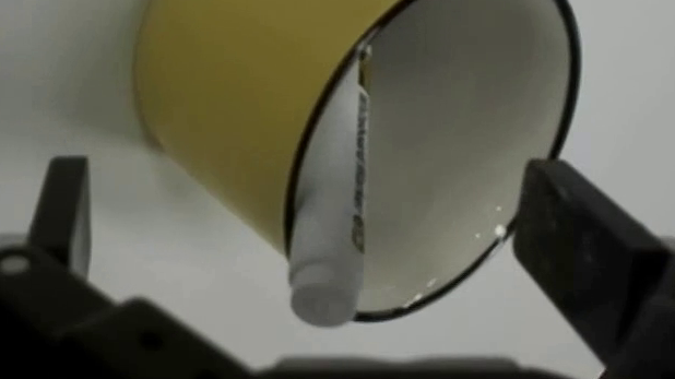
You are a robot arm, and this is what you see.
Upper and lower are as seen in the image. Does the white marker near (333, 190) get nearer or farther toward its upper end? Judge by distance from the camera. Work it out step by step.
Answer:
Ends: upper (349, 59); lower (317, 325)
Axis, lower to upper (right, down, forward): [0.09, -0.70, 0.71]
Result: farther
